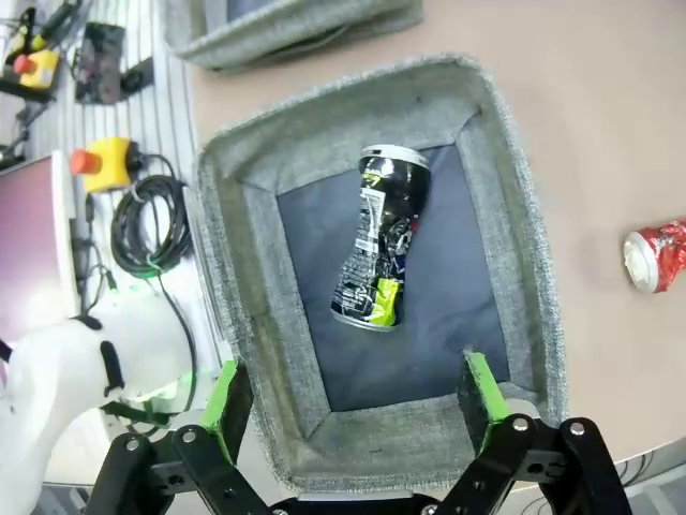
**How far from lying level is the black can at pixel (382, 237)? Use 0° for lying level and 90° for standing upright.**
3 deg

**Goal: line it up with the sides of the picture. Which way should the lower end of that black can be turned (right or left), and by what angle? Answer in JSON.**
{"turn": "right", "degrees": 13}

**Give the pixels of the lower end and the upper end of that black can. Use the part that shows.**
(360, 326) and (403, 147)

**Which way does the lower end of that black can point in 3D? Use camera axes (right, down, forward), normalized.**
x=-0.22, y=0.96, z=0.14

